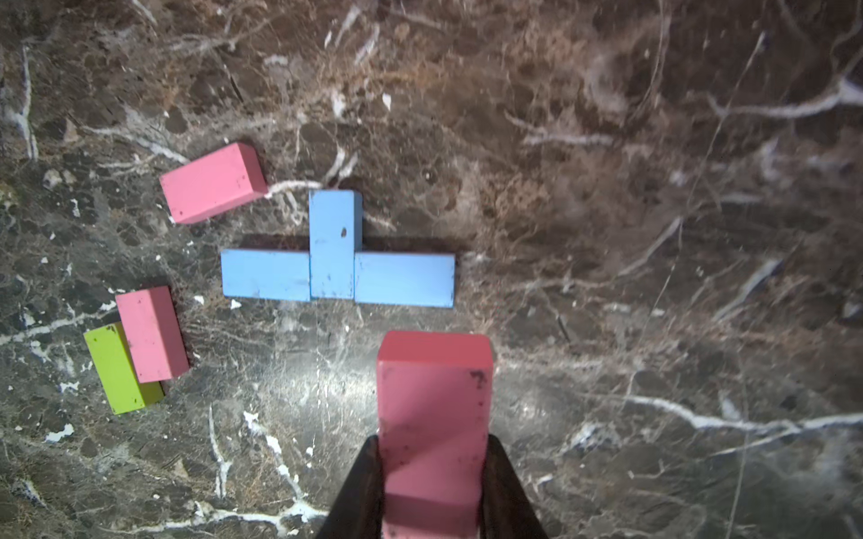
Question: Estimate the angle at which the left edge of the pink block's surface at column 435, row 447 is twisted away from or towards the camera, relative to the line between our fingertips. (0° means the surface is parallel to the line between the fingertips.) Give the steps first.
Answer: Normal (right, down, forward): (-0.08, 0.27, -0.96)
Line between the fingertips: (1.00, 0.01, 0.01)
Result: 5 deg away.

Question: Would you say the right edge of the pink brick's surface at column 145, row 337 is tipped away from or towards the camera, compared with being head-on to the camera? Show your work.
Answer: Normal (right, down, forward): (-0.10, 0.11, -0.99)
Result: Towards.

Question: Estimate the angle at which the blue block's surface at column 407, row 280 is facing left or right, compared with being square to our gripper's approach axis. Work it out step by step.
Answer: Normal (right, down, forward): (-0.13, 0.11, -0.99)
Fingers: (0.00, -0.43, 0.90)
Result: 8 deg left.

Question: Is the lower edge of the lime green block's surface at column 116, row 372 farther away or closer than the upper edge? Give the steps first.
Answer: Normal (right, down, forward): (-0.12, 0.11, -0.99)
Result: Farther away.

